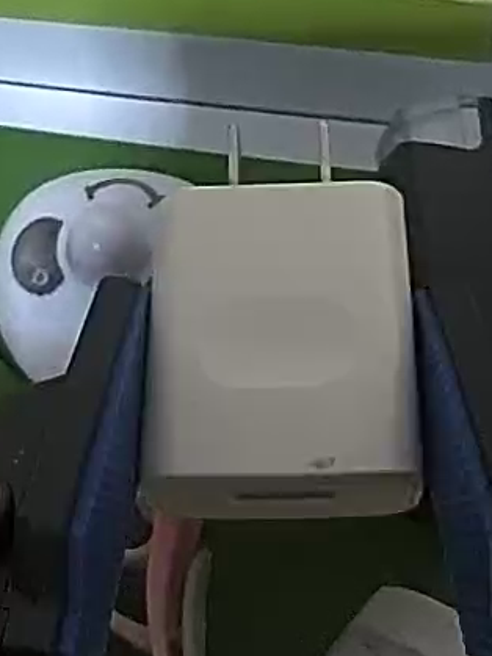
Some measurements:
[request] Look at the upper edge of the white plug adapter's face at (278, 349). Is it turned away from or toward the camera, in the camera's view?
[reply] away from the camera
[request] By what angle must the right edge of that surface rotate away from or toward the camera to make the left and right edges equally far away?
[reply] turn it 7 degrees away from the camera
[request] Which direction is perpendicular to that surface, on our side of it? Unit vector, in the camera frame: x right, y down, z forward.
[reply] x=-0.13, y=-0.40, z=-0.91
